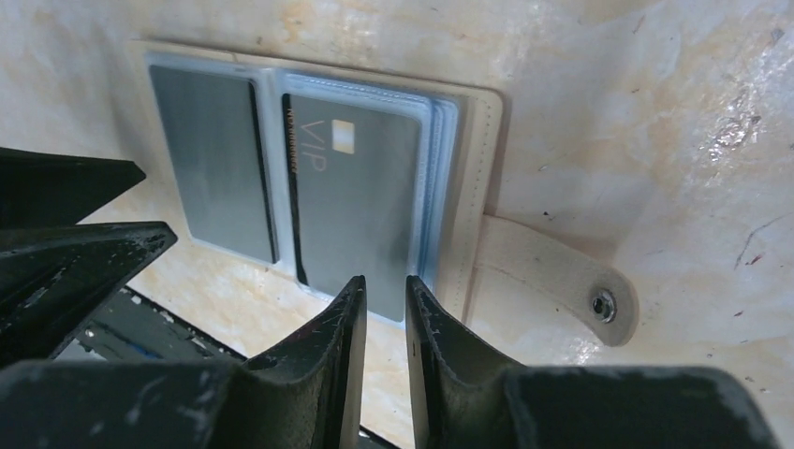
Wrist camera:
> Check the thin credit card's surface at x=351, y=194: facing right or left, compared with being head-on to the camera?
left
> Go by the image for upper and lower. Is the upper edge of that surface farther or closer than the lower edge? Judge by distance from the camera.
closer
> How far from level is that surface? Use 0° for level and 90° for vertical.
1°
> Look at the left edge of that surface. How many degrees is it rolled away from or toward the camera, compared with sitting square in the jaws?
25° away
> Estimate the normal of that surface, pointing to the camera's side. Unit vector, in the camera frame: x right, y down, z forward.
x=-0.42, y=0.44, z=-0.79
